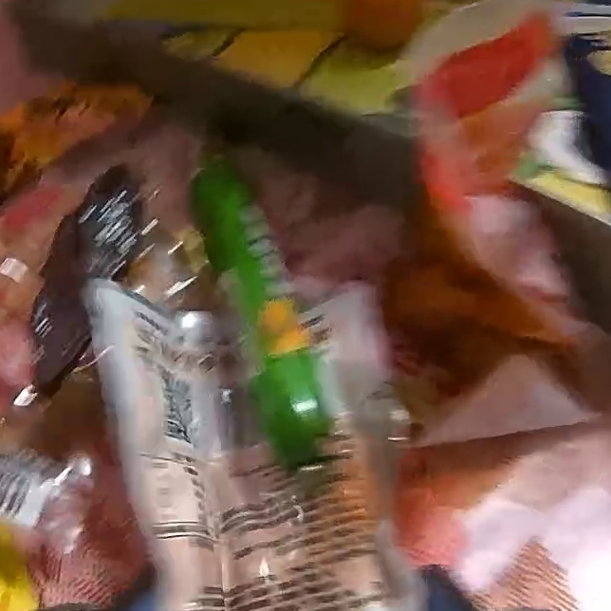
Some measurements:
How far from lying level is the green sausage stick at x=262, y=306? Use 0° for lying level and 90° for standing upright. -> 6 deg
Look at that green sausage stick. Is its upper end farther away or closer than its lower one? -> Farther away
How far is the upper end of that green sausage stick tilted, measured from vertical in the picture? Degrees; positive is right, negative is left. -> -20
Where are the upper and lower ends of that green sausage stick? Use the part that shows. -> x=205, y=153 and x=319, y=460
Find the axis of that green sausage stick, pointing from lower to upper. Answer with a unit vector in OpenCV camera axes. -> x=-0.30, y=-0.70, z=0.64
